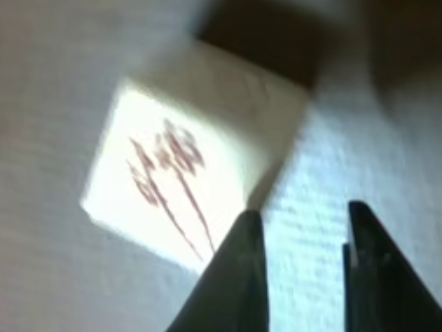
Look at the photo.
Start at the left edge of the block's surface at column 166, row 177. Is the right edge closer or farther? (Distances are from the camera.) closer
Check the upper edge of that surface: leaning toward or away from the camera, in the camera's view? toward the camera
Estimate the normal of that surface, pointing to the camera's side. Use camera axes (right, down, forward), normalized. x=-0.33, y=0.40, z=-0.85
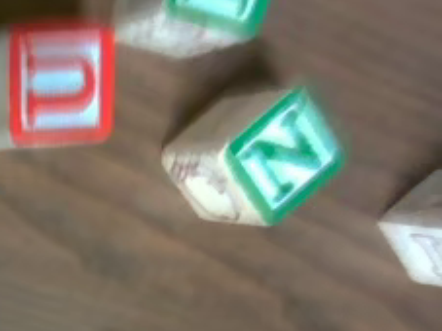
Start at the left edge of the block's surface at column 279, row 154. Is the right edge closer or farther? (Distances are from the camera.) farther
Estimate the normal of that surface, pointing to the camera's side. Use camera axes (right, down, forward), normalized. x=0.59, y=0.04, z=-0.81
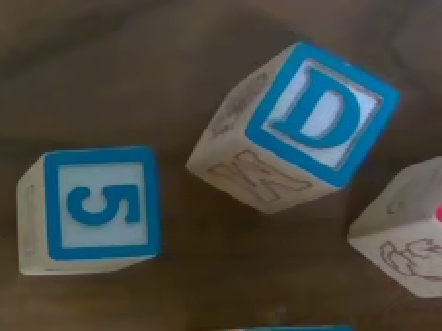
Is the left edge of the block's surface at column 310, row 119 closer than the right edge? yes
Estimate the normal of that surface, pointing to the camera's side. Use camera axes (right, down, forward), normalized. x=0.45, y=-0.28, z=-0.85
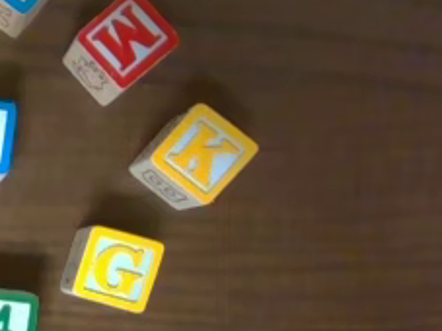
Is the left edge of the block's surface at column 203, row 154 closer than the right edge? yes
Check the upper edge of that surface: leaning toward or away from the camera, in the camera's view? away from the camera
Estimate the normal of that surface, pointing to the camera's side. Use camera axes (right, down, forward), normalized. x=0.34, y=-0.12, z=-0.93
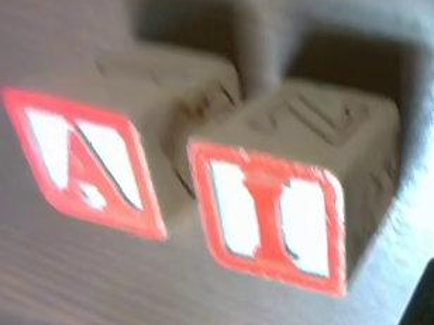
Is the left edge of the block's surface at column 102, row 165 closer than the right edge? no
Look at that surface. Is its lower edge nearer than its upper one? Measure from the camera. no
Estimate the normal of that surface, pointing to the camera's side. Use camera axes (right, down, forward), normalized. x=-0.58, y=0.49, z=-0.64
